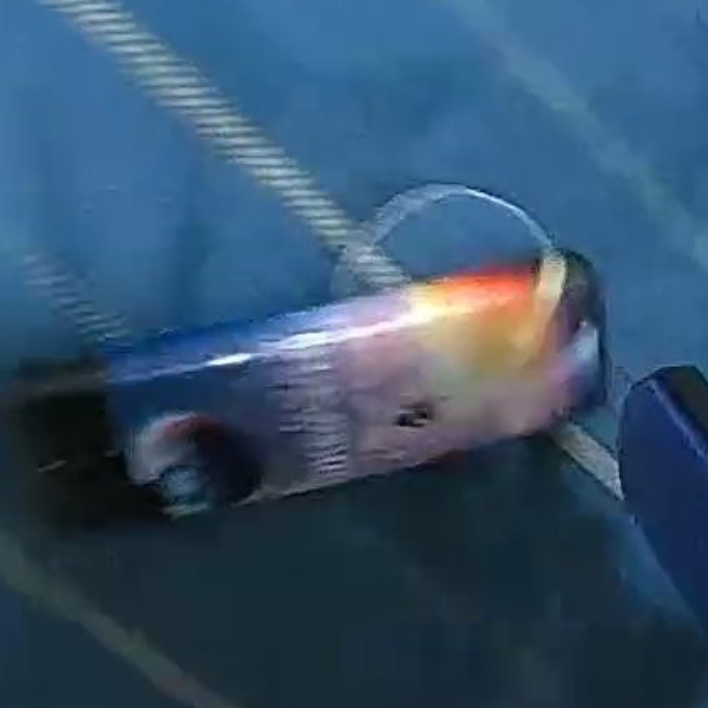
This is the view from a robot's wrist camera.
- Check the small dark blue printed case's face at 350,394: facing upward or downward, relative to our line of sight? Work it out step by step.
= Normal (right, down, forward): x=0.16, y=0.29, z=-0.94
Result: Down
